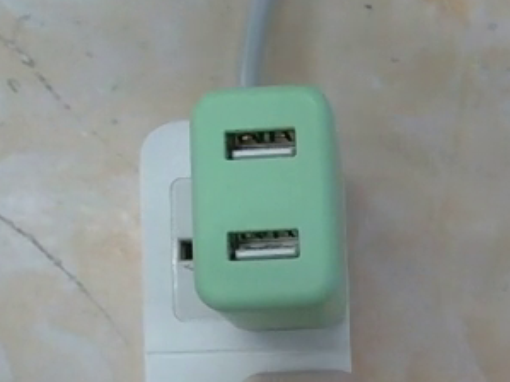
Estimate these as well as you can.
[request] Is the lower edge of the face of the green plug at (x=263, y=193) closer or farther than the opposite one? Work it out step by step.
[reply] Normal (right, down, forward): [-0.12, -0.29, -0.95]
Result: closer
